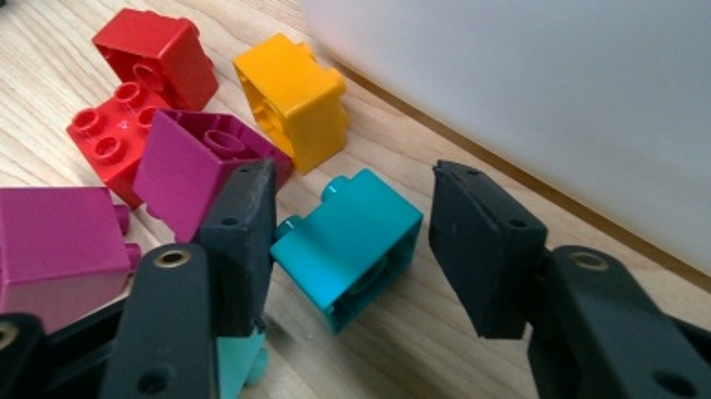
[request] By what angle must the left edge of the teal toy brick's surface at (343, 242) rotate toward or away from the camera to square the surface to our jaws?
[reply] Turn it 7 degrees toward the camera
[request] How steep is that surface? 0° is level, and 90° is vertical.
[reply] 3 degrees
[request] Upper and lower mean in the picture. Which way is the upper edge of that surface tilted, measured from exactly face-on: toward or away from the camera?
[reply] Away from the camera
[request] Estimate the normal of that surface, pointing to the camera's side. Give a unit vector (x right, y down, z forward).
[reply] x=-0.04, y=-0.51, z=-0.86
